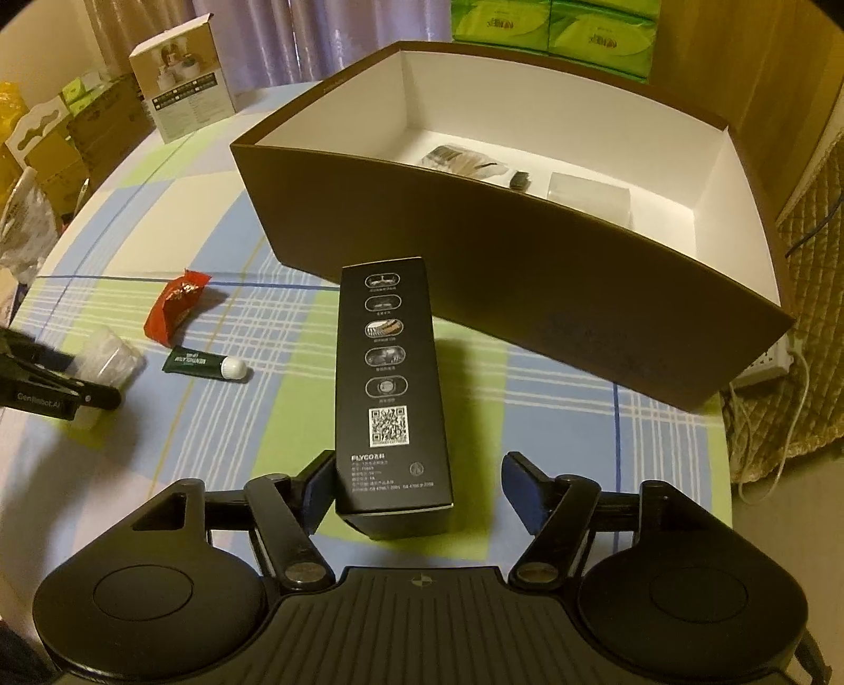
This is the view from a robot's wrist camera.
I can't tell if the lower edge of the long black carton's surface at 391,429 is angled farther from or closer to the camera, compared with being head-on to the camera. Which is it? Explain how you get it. Normal (right, down, forward): x=-0.07, y=-0.56, z=-0.82
Result: closer
